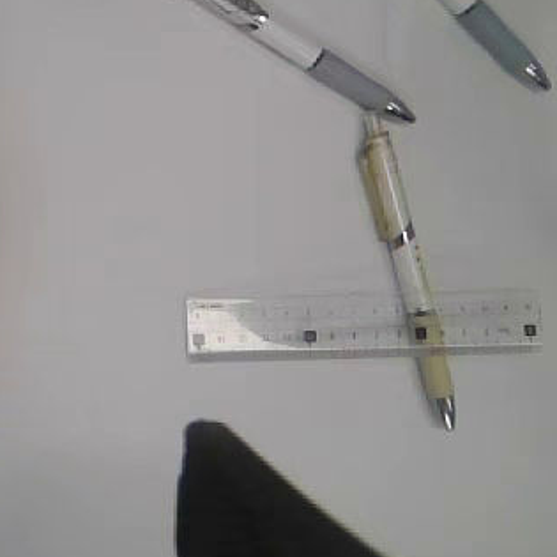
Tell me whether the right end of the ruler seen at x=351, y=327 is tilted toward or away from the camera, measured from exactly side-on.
Away
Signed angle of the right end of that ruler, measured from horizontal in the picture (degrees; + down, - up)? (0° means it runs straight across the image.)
-1
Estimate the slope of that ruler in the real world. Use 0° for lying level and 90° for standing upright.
1°
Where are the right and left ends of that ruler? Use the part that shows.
x=541, y=324 and x=187, y=330
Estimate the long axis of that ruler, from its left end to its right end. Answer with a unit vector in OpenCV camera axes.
(0.90, -0.01, 0.43)
